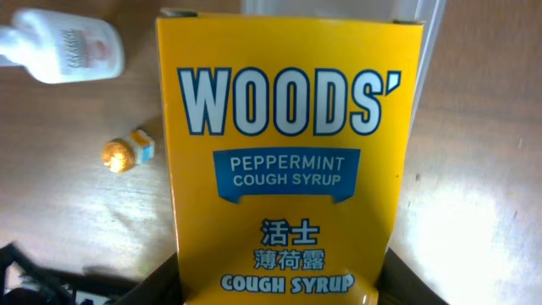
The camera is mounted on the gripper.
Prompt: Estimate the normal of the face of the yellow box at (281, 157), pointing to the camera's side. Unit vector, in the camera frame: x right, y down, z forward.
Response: [0.02, 0.21, -0.98]

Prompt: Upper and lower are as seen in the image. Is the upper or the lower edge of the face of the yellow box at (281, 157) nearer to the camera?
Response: Upper.

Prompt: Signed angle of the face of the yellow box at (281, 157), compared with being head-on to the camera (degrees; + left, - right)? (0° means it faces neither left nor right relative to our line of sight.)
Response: -3

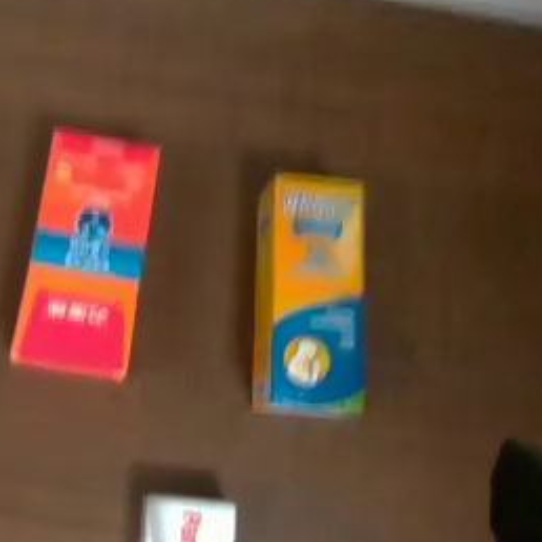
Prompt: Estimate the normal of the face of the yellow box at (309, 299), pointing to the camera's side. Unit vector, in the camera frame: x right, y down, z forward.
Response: [0.26, -0.23, -0.94]

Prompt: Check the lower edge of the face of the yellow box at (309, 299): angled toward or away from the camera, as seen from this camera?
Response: Toward.

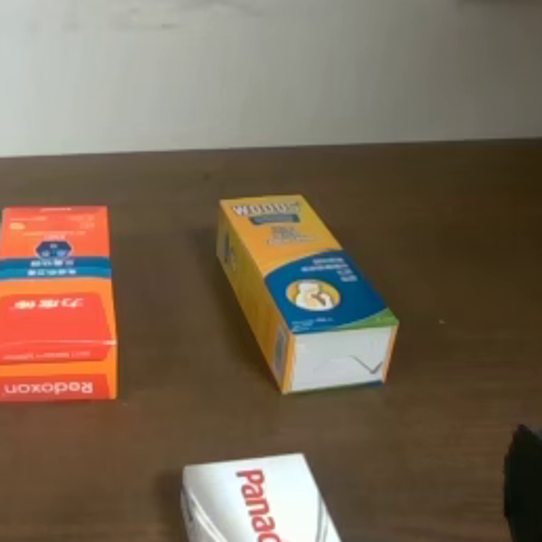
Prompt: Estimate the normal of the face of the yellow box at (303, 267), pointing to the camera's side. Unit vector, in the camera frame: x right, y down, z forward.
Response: [0.09, -0.83, -0.55]

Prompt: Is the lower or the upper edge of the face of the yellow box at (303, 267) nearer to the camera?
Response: Lower.

